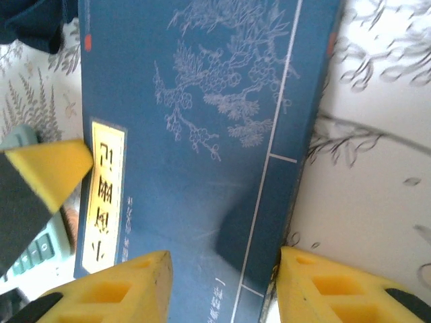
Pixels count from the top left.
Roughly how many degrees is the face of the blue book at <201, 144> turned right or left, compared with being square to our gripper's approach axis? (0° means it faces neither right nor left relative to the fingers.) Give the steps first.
Normal (right, down, forward): (-0.59, 0.12, -0.80)
Fingers: (0.00, -0.42, 0.91)
Result: 37° left
